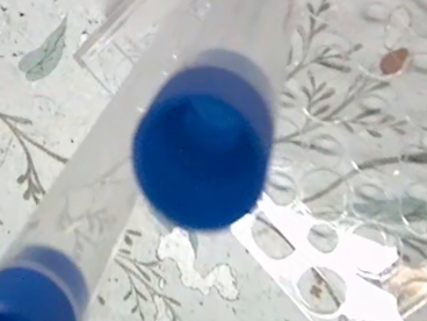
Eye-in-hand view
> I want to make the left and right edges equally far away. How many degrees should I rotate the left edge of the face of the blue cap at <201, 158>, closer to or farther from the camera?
Turn it 2 deg closer to the camera.
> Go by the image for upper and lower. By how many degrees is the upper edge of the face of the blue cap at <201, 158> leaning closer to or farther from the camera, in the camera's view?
6 deg closer.
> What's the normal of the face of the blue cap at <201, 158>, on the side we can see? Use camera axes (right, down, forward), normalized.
[-0.02, 0.11, -0.99]
